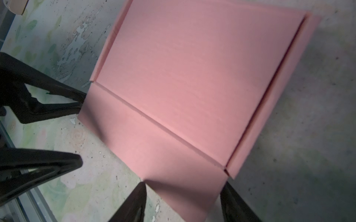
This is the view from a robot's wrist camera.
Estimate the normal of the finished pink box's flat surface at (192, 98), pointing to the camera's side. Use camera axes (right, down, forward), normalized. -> [-0.36, -0.17, -0.92]
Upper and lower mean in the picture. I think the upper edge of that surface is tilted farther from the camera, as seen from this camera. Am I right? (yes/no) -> yes
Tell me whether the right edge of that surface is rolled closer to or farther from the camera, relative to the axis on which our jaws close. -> closer
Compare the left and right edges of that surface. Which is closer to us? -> the right edge
